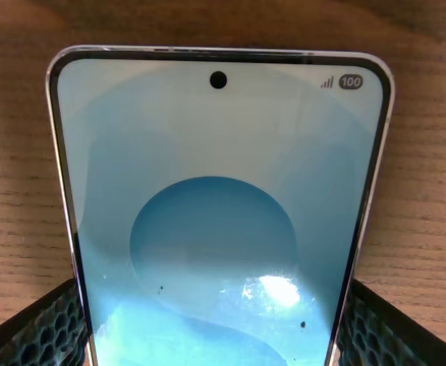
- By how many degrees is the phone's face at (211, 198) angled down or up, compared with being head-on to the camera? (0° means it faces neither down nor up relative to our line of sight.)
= Down by 24 degrees
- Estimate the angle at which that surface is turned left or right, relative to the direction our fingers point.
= Left by 1 degree
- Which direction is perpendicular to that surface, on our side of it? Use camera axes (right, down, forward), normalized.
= x=0.01, y=0.36, z=-0.93
